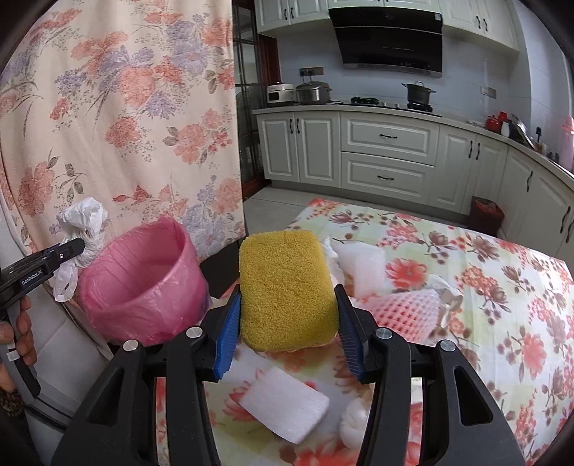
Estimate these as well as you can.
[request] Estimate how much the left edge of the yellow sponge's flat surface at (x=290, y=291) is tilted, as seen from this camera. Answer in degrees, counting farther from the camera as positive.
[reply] -1
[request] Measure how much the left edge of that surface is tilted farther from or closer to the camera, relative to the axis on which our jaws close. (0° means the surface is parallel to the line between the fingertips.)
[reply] 0°
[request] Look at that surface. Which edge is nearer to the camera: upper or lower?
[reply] lower
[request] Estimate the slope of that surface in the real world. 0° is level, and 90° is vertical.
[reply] 21°
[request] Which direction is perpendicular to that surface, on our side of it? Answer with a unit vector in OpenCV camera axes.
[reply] x=0.00, y=-0.58, z=-0.82
